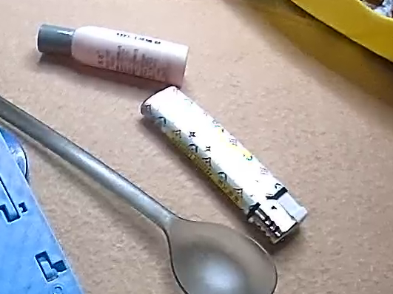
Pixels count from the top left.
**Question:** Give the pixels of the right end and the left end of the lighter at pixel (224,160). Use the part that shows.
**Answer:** (292,233) and (150,93)

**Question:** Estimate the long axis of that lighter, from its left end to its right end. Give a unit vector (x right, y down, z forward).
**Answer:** [0.69, 0.64, -0.32]

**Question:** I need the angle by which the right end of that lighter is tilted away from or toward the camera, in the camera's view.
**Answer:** toward by 16 deg

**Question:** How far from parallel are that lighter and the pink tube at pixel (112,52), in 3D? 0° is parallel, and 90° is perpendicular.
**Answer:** 33 deg

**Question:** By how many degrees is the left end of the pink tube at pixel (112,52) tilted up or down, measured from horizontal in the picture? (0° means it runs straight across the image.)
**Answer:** up by 11 deg

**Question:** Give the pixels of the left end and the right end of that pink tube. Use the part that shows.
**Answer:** (36,40) and (186,70)

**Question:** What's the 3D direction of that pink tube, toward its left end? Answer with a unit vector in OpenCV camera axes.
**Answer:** [-0.96, -0.27, 0.01]

